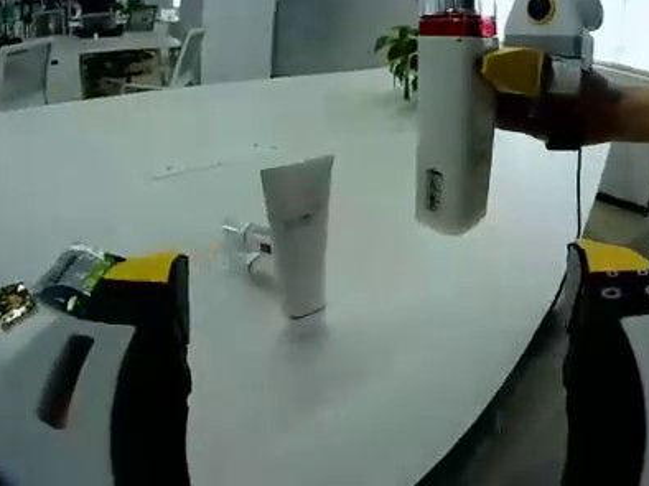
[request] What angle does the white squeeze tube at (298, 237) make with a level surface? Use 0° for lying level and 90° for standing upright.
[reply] 87 degrees
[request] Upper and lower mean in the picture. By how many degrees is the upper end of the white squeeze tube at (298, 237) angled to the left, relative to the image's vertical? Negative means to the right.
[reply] 4
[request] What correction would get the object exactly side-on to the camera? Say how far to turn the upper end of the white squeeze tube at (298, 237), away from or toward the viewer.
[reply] Turn it away from the viewer by 38 degrees
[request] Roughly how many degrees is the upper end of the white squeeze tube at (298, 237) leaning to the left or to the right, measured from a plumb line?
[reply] Left by 2 degrees
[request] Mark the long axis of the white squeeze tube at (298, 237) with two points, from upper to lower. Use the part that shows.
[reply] (294, 155) and (305, 318)
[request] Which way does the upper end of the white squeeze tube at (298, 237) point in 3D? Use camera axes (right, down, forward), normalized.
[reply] x=-0.01, y=-0.80, z=-0.60
